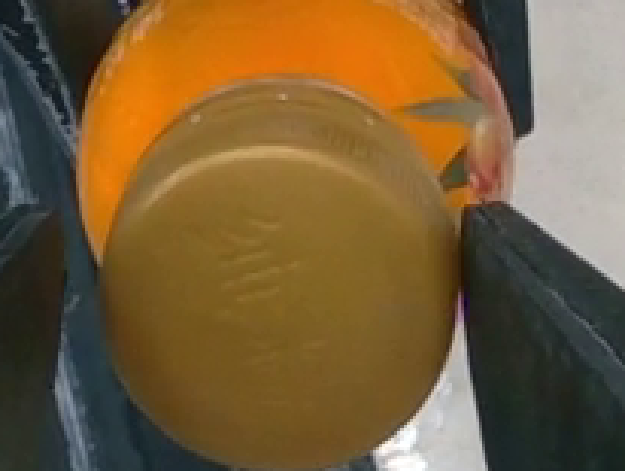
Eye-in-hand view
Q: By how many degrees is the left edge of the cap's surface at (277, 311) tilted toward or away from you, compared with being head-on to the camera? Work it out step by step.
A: Normal (right, down, forward): x=-0.05, y=0.42, z=-0.91
Result: 5 degrees away
